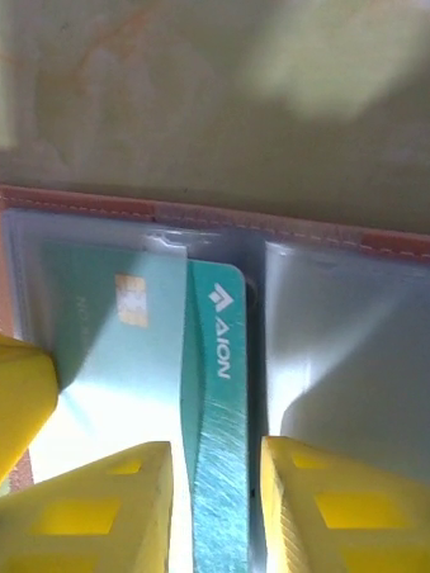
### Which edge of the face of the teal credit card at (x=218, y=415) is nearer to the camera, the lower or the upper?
Upper.

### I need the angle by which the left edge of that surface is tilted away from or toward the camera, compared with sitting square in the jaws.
28° away.

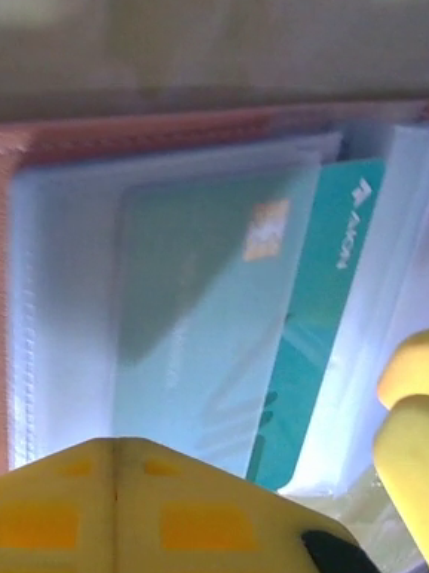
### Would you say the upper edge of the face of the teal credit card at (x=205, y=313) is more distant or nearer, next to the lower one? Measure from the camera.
Nearer.

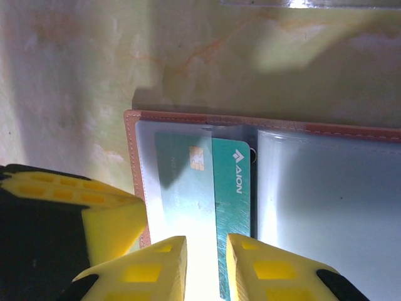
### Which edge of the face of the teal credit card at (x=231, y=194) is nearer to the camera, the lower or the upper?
Upper.

